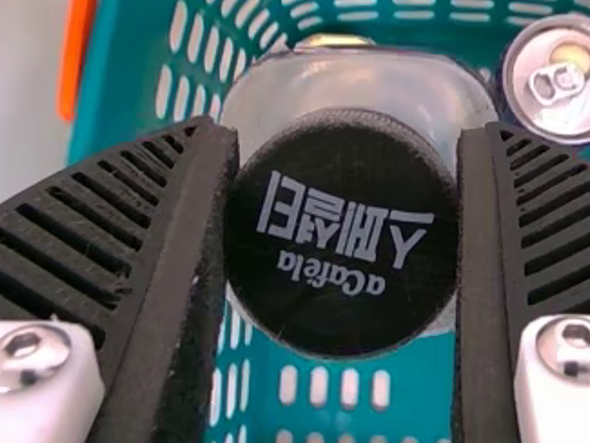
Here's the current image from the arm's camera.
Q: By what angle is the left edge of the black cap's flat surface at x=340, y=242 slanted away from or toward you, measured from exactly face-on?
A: 7° away
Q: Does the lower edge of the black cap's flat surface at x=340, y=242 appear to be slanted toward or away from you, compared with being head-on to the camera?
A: away
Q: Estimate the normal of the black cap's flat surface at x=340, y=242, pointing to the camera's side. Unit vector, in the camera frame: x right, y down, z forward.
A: x=-0.17, y=0.20, z=-0.97
